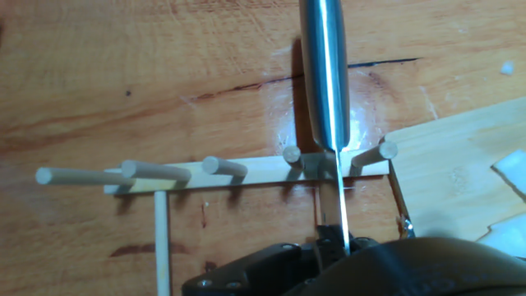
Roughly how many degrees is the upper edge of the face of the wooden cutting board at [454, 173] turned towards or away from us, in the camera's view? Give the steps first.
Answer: Normal (right, down, forward): [-0.11, -0.11, -0.99]
Result: Away by 3 deg.
